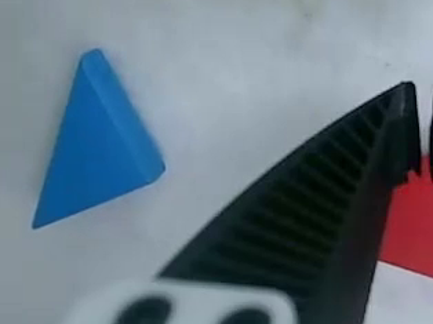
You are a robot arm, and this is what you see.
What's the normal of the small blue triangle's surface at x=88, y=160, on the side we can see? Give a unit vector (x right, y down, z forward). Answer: [-0.33, 0.44, -0.83]
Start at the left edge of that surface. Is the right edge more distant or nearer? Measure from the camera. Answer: Nearer
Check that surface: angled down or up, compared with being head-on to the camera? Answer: Down
